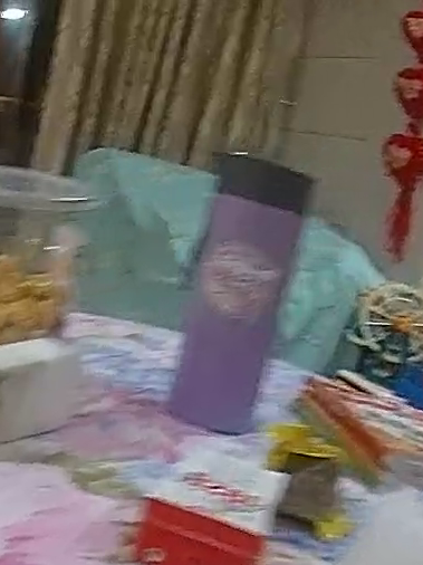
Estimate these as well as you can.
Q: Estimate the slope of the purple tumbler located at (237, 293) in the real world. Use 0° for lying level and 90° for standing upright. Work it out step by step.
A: Ends: lower (201, 428); upper (269, 160)
Axis, upper to lower (right, down, forward): [-0.25, 0.96, 0.09]
Up: [0.25, -0.96, -0.10]
Result: 89 degrees
